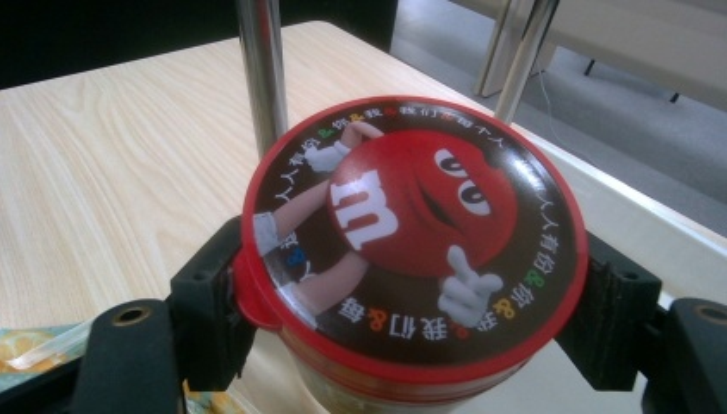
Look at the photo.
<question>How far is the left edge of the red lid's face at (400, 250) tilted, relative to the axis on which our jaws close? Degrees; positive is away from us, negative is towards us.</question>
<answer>-3</answer>
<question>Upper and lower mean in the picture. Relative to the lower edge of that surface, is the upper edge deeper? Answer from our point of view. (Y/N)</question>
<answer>Y</answer>
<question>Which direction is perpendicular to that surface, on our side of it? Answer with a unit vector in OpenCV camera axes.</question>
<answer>x=0.06, y=-0.54, z=-0.84</answer>
